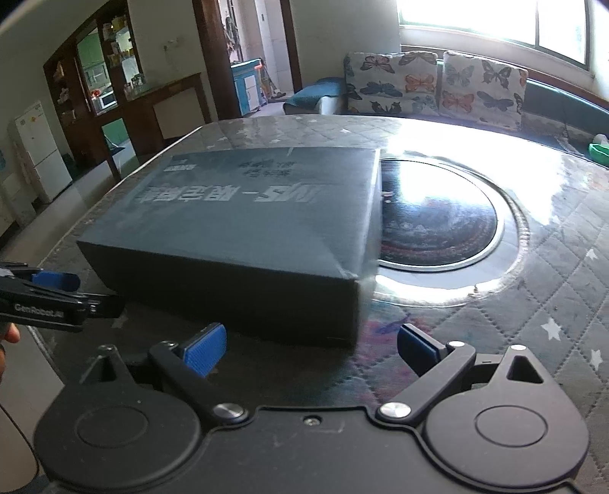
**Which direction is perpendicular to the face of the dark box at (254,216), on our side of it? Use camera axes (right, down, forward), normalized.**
(-0.11, -0.76, -0.64)

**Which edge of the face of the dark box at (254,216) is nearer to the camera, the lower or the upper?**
lower

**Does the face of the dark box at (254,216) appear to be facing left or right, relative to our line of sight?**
left

